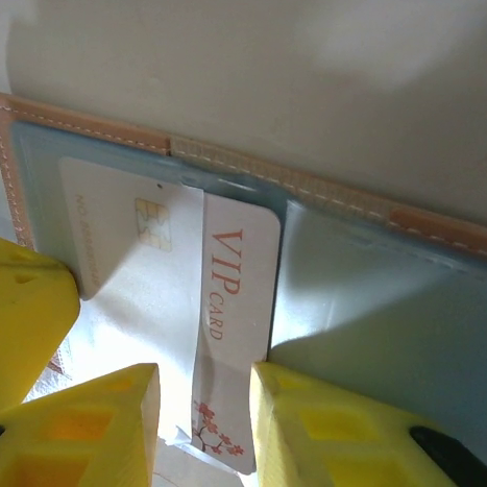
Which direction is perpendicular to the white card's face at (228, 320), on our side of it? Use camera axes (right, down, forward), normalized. [-0.42, 0.44, -0.79]
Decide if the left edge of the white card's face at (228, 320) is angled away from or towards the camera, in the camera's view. away
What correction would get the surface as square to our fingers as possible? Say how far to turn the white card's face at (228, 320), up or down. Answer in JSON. {"turn": "up", "degrees": 3}
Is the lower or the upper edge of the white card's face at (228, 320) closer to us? upper
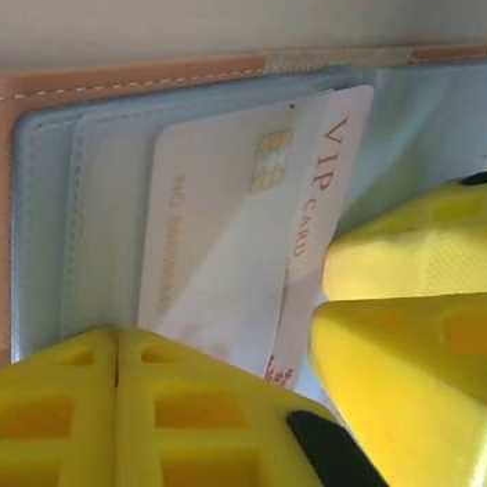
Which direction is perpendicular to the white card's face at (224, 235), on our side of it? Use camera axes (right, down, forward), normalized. [0.68, 0.47, -0.57]
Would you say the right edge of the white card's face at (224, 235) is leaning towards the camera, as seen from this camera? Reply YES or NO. NO
